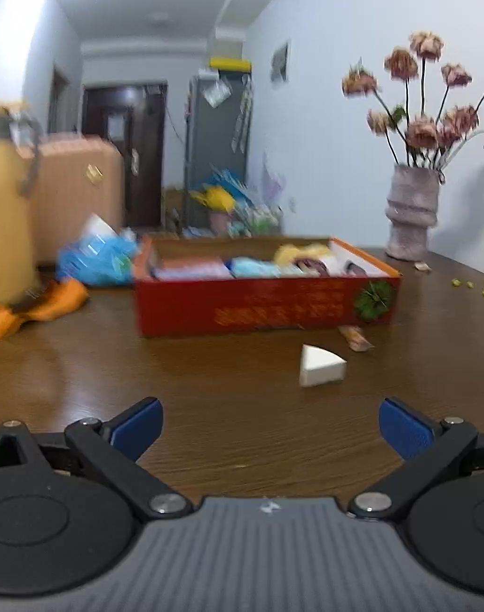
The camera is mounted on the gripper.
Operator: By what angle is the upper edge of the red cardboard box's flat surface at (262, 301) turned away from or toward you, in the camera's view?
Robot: 25 degrees toward
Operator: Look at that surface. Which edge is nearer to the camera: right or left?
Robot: left
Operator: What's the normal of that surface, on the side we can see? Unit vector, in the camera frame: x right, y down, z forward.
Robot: [0.19, 0.43, -0.89]
